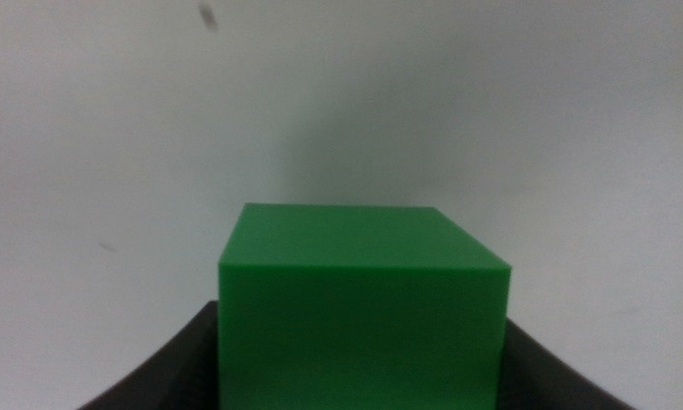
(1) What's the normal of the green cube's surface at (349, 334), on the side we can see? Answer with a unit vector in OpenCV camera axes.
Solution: [0.11, 0.16, -0.98]
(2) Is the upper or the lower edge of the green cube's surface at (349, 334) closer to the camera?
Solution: upper
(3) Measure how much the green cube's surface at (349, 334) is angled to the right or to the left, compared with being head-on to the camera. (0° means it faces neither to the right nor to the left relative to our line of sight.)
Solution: right by 8 degrees
